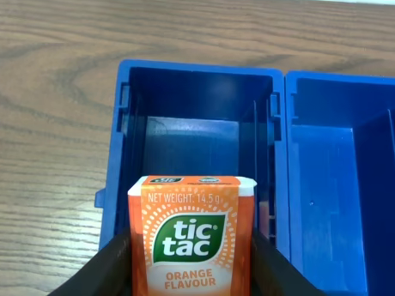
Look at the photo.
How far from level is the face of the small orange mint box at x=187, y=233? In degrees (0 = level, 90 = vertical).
21°.
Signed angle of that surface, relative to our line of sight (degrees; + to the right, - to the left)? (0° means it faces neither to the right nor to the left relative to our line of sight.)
0
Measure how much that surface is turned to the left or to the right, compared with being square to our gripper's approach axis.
4° right.
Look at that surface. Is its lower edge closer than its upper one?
No.
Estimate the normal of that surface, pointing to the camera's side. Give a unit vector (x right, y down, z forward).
(0.04, 0.13, -0.99)
